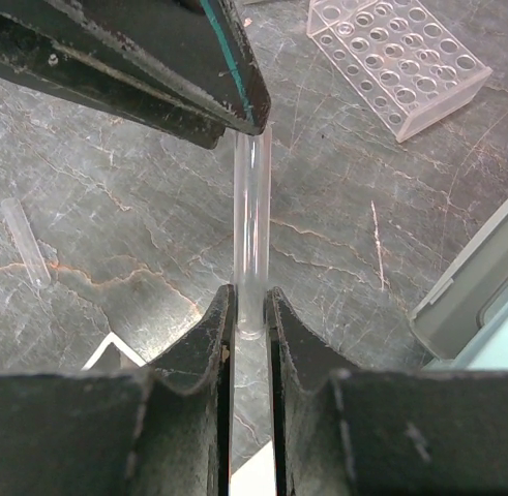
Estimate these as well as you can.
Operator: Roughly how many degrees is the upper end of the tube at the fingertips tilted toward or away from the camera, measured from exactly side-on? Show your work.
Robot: Ends: upper (254, 125); lower (249, 339)
Axis, lower to upper (right, down, forward): [0.02, -1.00, -0.07]
Result: 2° toward
